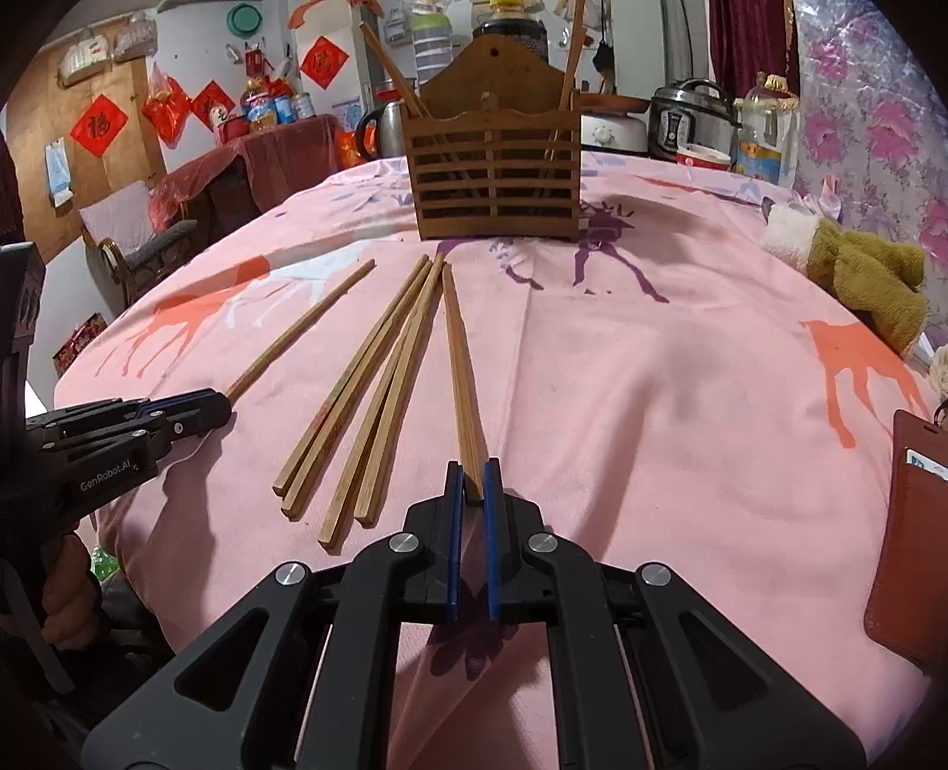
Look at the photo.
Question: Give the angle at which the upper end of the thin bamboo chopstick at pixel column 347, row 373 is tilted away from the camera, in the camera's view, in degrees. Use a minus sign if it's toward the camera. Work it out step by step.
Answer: Ends: upper column 427, row 257; lower column 276, row 494
Axis, lower to upper (right, down, forward): (0.20, -0.69, 0.70)
Result: 44

